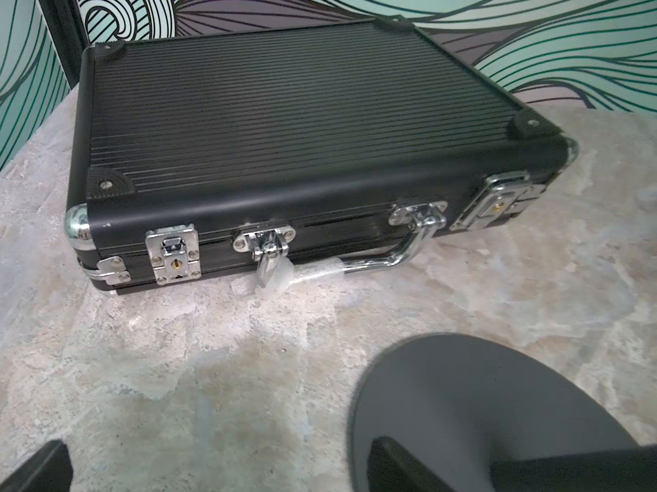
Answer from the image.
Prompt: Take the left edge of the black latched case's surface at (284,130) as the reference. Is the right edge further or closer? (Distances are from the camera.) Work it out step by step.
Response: Normal (right, down, forward): x=0.27, y=-0.63, z=-0.72
Result: further

